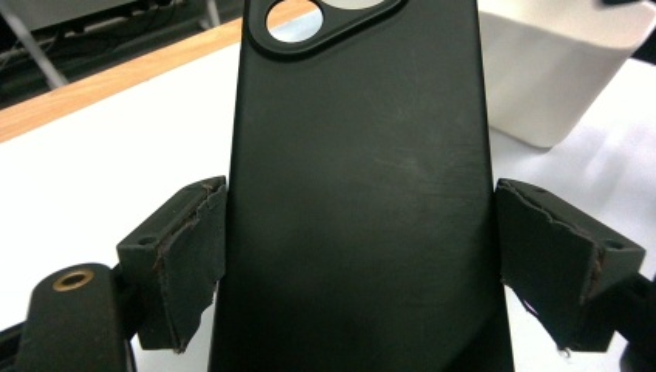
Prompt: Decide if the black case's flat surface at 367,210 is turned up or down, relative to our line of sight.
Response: up

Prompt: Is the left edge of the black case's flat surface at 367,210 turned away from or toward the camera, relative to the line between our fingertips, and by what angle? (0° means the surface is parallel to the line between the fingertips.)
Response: 3 deg away

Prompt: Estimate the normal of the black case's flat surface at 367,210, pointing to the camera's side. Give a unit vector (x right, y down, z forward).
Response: [-0.04, -0.22, -0.97]

